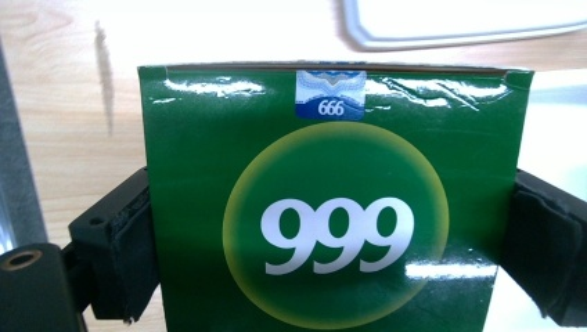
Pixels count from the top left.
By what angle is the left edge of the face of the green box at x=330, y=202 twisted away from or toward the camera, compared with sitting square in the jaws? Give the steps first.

Normal (right, down, forward): (0.04, 0.22, -0.97)
Line between the fingertips: (1.00, 0.00, 0.00)
Result: Toward by 2°.

